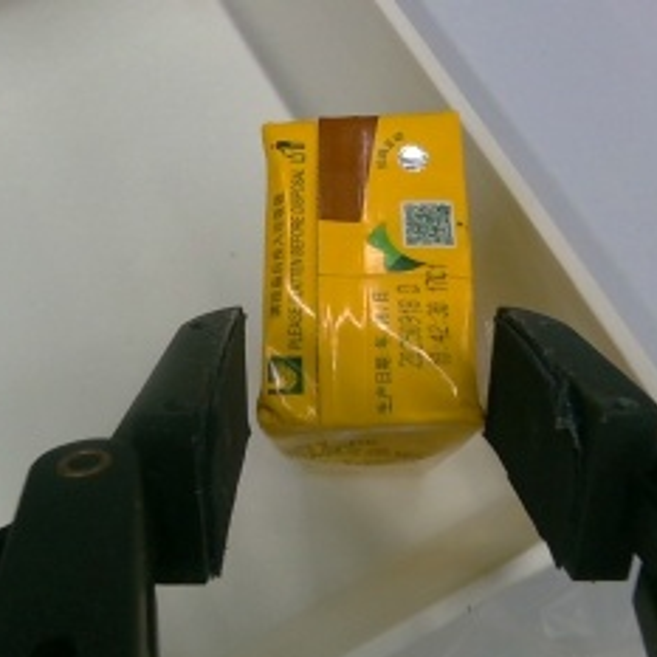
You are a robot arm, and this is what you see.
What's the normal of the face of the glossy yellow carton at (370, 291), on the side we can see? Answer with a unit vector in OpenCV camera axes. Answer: (-0.06, -0.20, -0.98)
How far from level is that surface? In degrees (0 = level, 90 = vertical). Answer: 6 degrees
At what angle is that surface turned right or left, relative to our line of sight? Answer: 0 degrees
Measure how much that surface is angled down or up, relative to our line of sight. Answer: 15 degrees up
